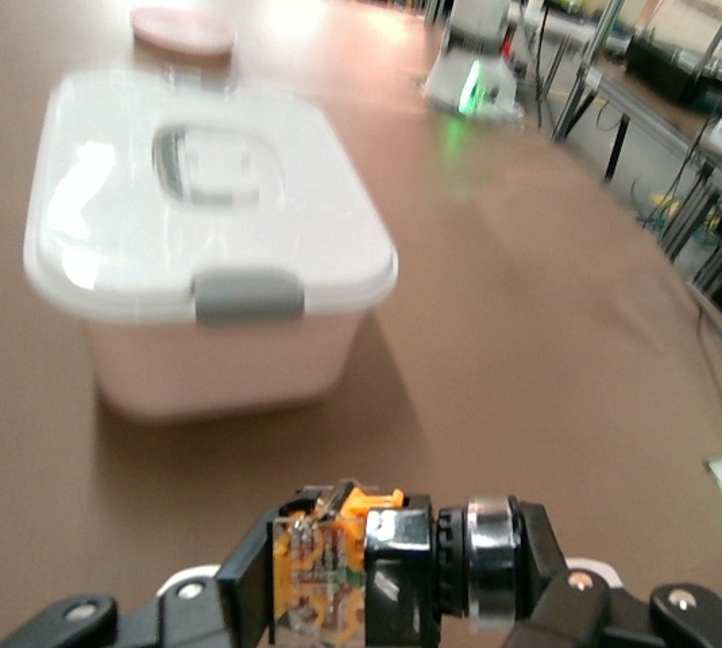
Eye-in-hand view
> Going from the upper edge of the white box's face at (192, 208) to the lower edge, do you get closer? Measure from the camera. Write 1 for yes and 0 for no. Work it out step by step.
Normal (right, down, forward): (0.20, -0.71, -0.68)
Result: 1
